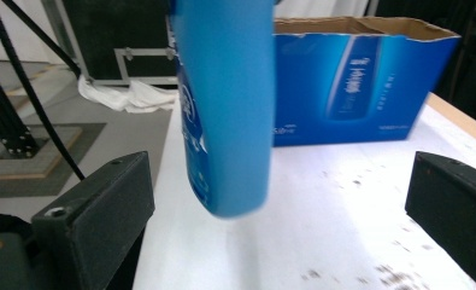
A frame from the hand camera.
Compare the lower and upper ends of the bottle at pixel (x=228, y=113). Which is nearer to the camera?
Upper.

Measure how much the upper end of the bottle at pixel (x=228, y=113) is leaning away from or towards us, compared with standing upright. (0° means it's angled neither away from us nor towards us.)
10 degrees away.

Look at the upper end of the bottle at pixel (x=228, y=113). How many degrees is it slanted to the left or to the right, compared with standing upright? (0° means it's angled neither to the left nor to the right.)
1 degree right.

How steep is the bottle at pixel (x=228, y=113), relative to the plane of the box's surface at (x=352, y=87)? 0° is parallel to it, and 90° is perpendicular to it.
12 degrees.

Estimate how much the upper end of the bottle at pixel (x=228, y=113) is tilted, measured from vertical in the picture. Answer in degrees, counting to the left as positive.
1

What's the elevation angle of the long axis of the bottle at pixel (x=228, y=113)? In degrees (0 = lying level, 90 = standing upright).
80 degrees.

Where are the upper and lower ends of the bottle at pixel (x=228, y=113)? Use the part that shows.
(x=225, y=0) and (x=230, y=216)

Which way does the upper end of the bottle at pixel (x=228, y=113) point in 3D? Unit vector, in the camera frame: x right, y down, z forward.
(-0.01, -0.90, -0.43)

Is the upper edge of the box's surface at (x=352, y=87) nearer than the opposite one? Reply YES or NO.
YES

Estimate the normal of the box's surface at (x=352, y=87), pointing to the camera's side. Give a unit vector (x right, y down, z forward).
(0.06, 0.60, -0.80)

